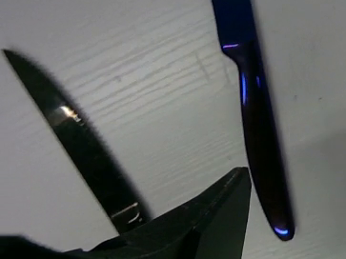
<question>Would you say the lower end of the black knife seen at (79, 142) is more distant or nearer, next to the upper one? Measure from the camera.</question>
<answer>Nearer.</answer>
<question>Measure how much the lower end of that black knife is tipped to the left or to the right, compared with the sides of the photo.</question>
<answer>35 degrees right.</answer>
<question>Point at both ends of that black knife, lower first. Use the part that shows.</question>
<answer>(138, 227) and (13, 46)</answer>
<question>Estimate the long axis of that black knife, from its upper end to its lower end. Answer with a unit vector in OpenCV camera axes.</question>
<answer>x=0.54, y=0.84, z=-0.08</answer>
